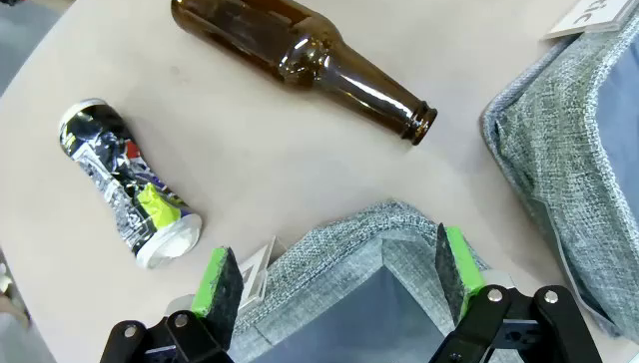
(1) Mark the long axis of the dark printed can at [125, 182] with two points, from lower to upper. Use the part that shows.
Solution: [180, 257] and [78, 102]
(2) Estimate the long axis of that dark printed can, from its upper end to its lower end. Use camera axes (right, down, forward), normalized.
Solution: x=0.68, y=0.73, z=-0.11
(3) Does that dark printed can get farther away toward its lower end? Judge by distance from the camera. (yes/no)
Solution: no
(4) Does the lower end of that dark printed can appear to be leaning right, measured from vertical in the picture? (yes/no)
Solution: yes
